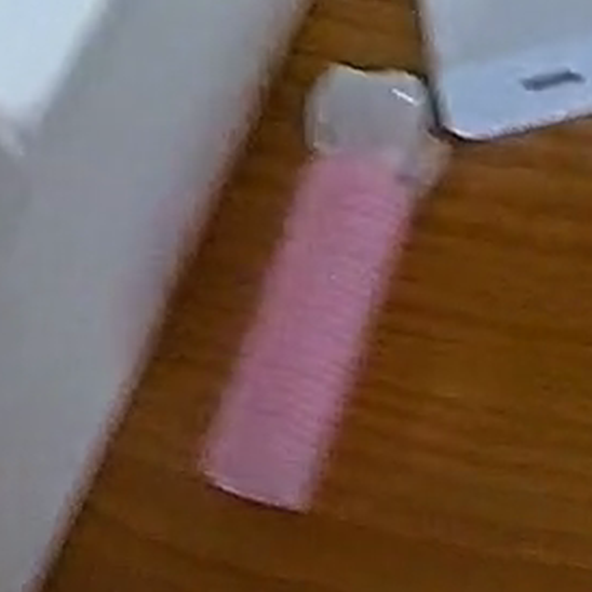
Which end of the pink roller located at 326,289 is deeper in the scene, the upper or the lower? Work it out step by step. Ends: upper 401,74; lower 248,501
Axis, lower to upper (right, down, forward): [0.32, -0.89, 0.32]
Result: The upper end
